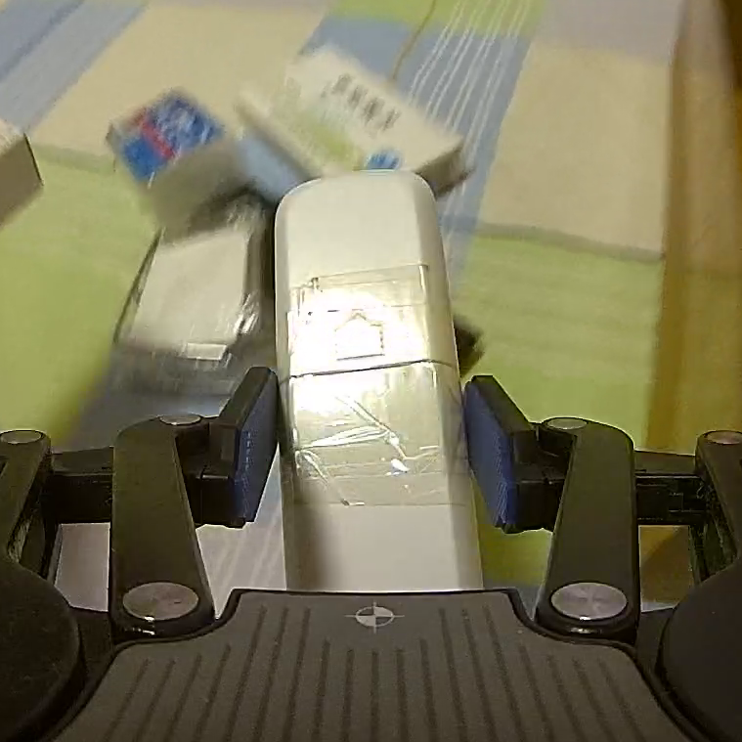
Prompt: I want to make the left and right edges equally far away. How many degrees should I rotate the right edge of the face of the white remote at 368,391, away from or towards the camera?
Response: Turn it 6° away from the camera

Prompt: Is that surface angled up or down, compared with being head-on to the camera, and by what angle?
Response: 19° up

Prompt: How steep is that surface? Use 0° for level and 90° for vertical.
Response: 11°

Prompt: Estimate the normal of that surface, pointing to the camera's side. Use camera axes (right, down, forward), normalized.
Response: [-0.10, -0.35, -0.93]

